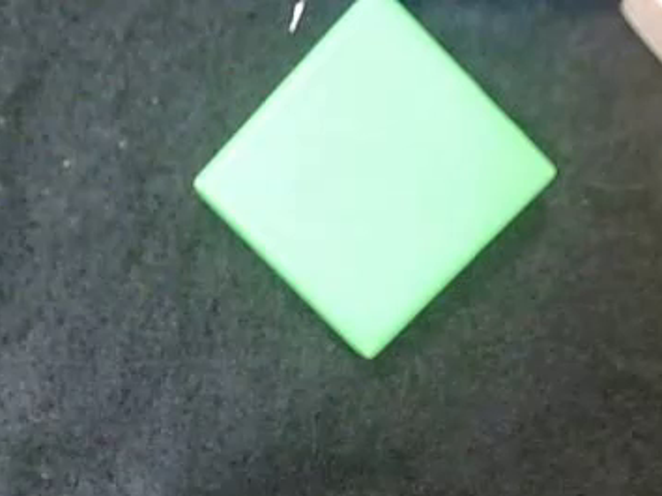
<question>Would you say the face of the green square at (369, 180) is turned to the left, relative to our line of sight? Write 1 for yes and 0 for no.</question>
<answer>0</answer>
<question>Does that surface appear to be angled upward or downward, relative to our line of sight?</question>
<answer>up</answer>
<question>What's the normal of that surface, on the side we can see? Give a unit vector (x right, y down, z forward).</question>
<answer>(0.10, -0.08, -0.99)</answer>
